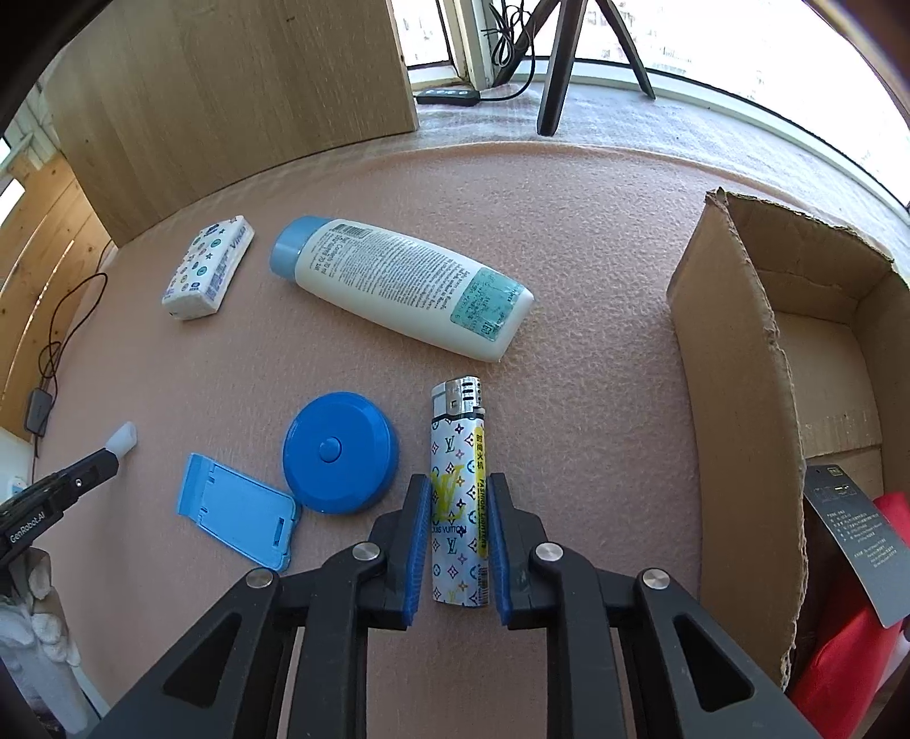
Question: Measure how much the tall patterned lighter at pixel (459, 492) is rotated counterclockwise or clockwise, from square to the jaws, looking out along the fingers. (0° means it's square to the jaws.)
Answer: counterclockwise by 1°

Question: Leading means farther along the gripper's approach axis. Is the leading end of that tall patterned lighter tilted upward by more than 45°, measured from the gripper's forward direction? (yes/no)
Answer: yes

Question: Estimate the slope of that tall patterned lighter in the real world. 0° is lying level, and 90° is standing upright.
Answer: 3°

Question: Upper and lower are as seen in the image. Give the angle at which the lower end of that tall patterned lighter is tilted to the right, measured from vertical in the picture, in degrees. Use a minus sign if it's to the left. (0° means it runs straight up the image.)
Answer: 1

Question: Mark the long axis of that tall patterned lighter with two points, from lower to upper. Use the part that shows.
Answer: (461, 607) and (456, 376)

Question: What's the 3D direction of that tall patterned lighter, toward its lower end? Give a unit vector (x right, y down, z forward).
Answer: x=0.02, y=0.92, z=-0.39

